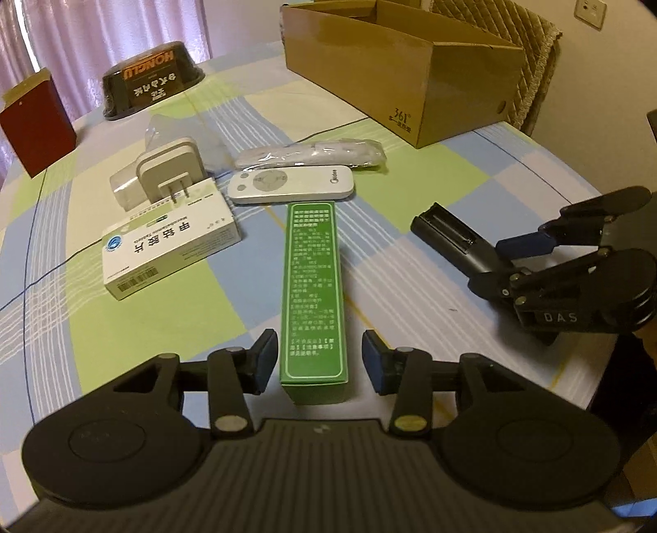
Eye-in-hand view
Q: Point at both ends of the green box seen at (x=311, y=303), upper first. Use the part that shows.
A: (x=310, y=202) and (x=313, y=404)
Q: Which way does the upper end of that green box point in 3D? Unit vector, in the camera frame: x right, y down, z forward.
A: x=-0.04, y=-0.79, z=0.61
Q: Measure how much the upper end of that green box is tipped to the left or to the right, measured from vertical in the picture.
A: 1° to the left
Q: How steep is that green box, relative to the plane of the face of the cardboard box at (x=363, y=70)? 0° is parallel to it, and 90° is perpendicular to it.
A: 30°
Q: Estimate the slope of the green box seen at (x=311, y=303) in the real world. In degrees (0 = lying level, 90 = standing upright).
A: 3°
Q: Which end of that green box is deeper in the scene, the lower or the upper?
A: the upper end
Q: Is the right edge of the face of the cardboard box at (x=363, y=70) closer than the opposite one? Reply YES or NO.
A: YES
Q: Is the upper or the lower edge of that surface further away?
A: the lower edge
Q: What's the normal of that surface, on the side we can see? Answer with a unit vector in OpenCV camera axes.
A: x=-0.84, y=0.47, z=-0.27
